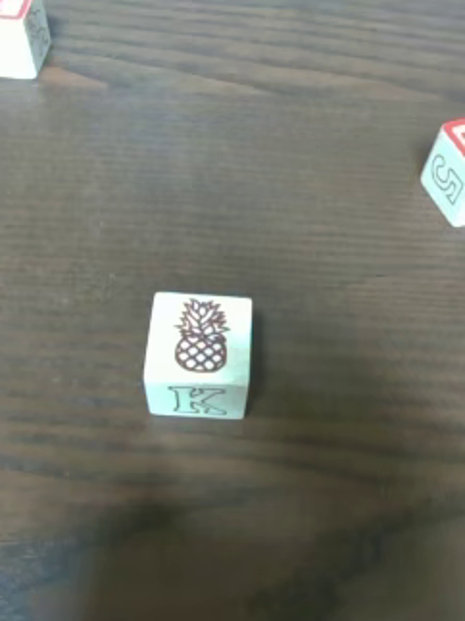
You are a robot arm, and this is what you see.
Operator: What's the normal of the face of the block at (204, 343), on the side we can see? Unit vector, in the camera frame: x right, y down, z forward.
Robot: [0.04, -0.49, -0.87]
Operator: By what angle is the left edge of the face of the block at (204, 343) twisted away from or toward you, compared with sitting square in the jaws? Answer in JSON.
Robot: {"direction": "toward", "degrees": 4}
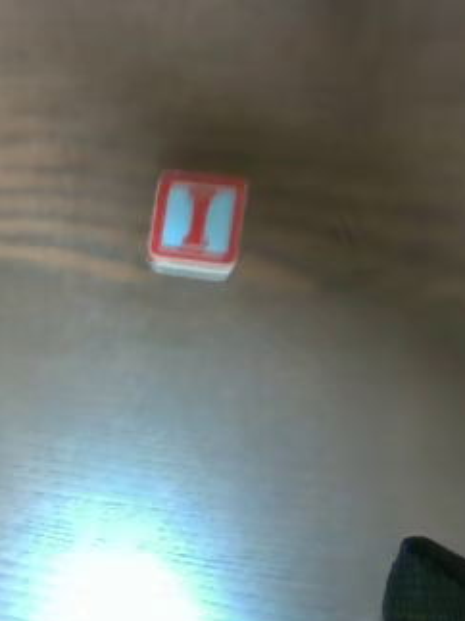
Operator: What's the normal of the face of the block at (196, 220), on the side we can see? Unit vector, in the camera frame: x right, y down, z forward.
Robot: [0.06, -0.03, -1.00]
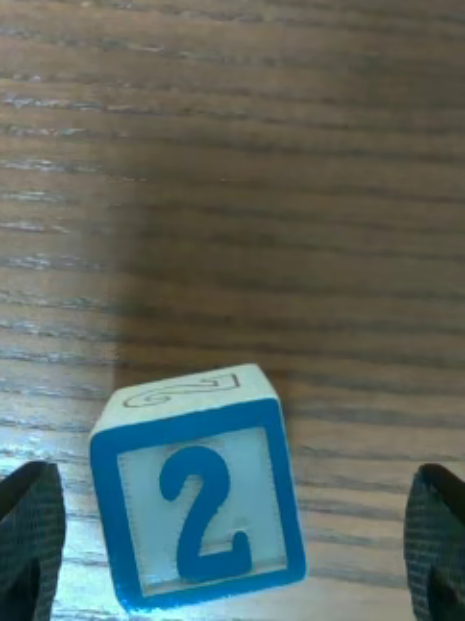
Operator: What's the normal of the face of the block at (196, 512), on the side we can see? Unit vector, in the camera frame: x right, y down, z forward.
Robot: [0.05, 0.06, -1.00]
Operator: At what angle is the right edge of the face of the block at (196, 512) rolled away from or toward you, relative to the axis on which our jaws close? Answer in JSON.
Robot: {"direction": "away", "degrees": 2}
